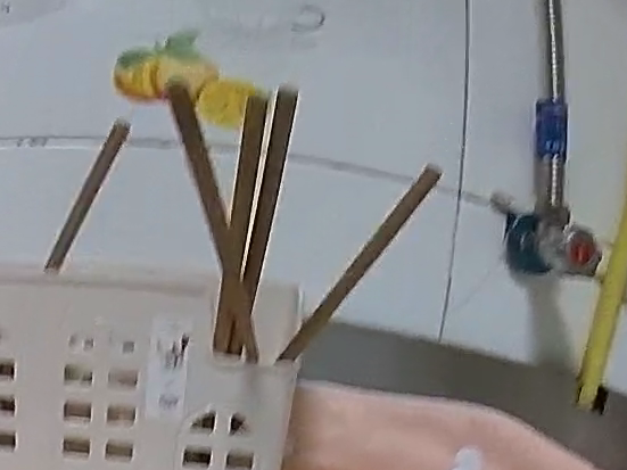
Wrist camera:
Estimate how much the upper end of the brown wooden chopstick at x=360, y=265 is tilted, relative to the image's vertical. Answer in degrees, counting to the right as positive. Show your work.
Ends: upper x=438, y=167; lower x=281, y=365
Result: 38
